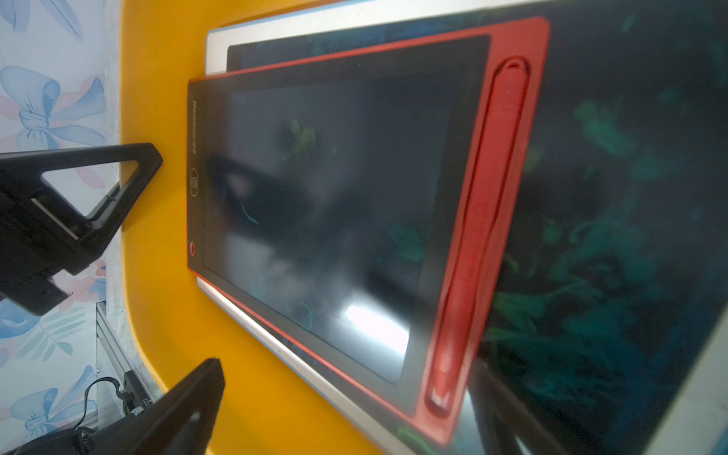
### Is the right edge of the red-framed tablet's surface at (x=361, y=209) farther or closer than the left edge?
Closer

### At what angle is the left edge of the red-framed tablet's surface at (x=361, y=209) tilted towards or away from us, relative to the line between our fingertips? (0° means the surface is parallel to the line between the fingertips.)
Away from us by 35°

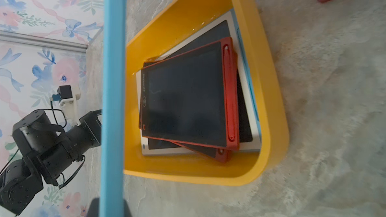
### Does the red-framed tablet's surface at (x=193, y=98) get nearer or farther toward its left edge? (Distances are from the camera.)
Farther

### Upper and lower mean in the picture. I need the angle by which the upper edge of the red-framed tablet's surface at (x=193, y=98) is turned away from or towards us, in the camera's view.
Away from us by 1°

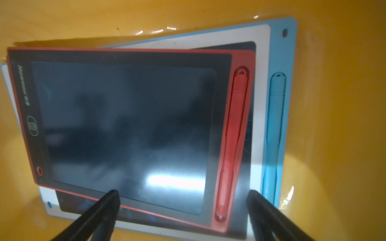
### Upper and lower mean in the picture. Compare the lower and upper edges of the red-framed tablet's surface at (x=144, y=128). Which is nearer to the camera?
The upper edge

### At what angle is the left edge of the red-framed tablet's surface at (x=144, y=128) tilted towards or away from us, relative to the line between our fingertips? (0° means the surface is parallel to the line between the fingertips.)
Away from us by 10°

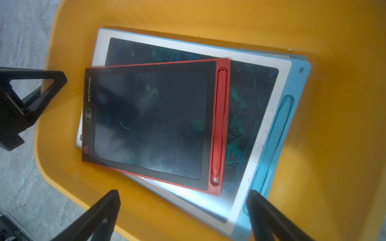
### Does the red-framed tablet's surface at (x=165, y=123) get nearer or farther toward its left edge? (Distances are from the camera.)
Farther

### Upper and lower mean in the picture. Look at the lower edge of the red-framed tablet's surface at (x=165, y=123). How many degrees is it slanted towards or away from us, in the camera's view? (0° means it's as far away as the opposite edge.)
Away from us by 5°

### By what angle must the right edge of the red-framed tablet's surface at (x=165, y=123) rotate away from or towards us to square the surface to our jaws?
Turn it away from us by 17°

